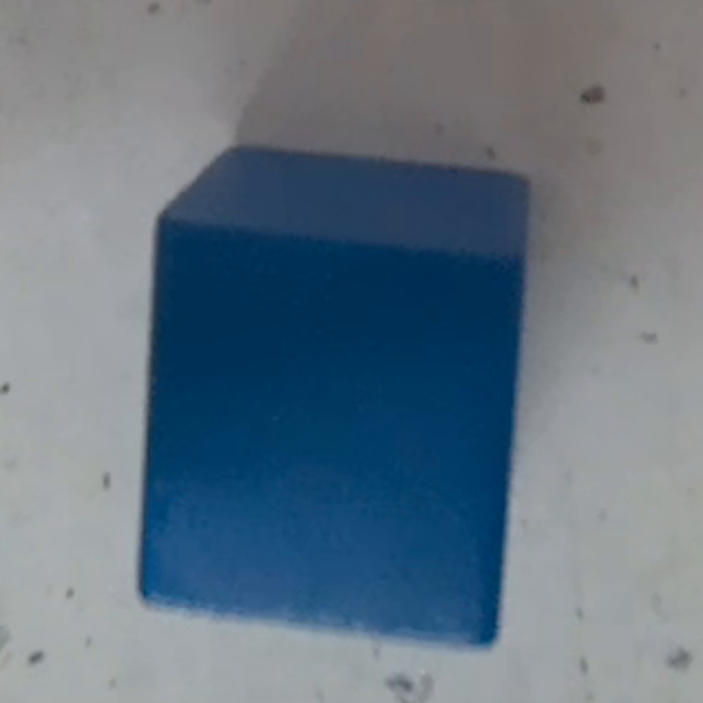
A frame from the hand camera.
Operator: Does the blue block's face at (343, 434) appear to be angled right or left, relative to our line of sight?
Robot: left
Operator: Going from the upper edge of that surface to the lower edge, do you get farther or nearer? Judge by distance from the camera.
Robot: farther
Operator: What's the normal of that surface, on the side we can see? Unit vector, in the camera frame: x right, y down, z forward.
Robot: (-0.13, 0.30, -0.94)
